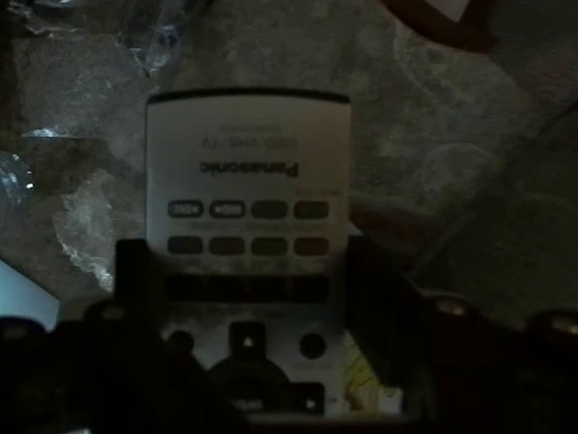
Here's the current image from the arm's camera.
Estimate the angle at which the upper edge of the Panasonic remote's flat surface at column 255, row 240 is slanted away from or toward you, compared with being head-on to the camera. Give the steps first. Normal (right, down, forward): x=0.17, y=0.04, z=-0.98
Result: Toward by 5 degrees
